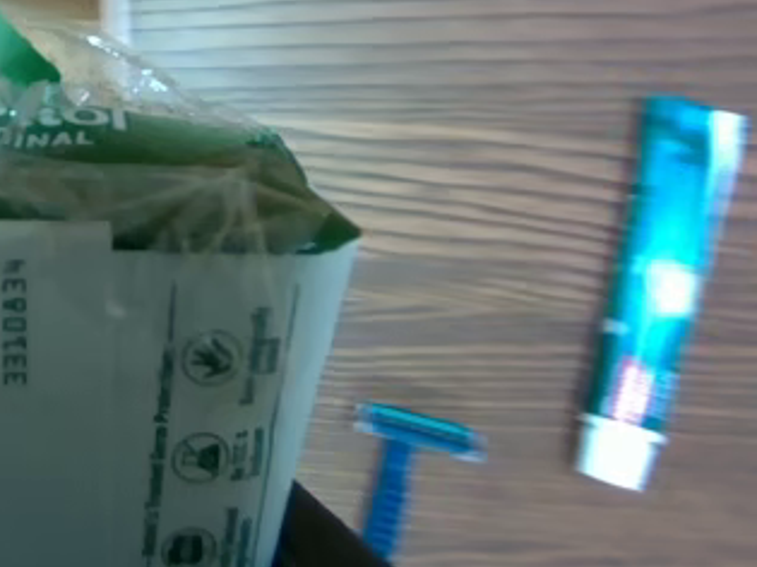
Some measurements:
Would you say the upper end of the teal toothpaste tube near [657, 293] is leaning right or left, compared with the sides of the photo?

Right.

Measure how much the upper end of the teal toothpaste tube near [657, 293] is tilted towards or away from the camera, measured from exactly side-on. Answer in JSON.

{"direction": "away", "degrees": 7}

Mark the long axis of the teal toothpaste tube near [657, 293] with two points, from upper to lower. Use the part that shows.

[704, 99] and [611, 483]

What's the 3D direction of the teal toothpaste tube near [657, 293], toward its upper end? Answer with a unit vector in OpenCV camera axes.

(0.25, -0.97, 0.06)

